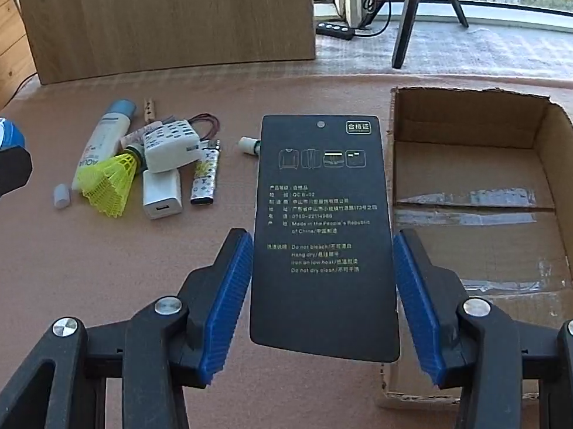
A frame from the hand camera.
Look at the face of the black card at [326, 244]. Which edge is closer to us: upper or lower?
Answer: Lower
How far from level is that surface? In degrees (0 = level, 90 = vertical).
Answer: 15°
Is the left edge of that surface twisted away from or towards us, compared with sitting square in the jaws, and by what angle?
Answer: Away by 1°
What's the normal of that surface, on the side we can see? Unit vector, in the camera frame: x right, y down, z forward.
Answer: [-0.09, -0.36, -0.93]
